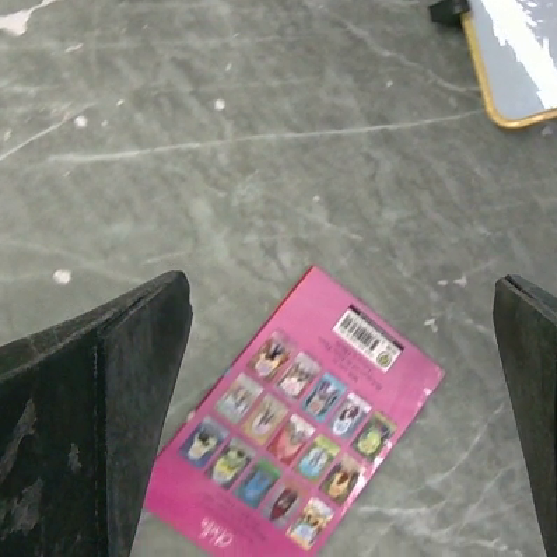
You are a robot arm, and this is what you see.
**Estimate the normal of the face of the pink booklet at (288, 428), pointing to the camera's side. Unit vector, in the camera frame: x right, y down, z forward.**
[0.06, 0.03, -1.00]

